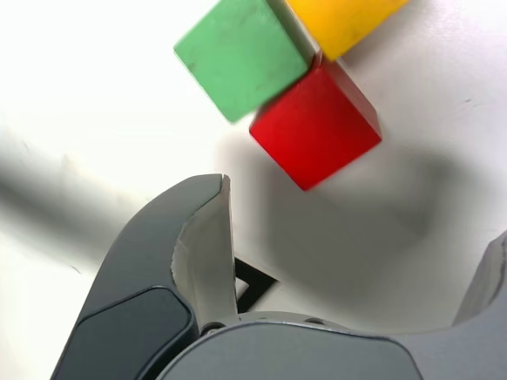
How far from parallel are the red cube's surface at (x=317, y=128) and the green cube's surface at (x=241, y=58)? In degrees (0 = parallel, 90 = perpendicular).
1 deg

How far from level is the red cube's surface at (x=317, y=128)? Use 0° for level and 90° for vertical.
2 deg

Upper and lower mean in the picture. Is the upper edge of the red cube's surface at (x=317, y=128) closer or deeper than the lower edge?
closer

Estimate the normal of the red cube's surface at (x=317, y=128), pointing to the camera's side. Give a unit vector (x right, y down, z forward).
(-0.19, 0.48, -0.86)

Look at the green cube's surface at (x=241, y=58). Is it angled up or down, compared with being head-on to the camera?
down

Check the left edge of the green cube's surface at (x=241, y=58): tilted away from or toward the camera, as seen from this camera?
away

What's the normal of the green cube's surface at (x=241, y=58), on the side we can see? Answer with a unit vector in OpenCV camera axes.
(-0.18, 0.50, -0.85)

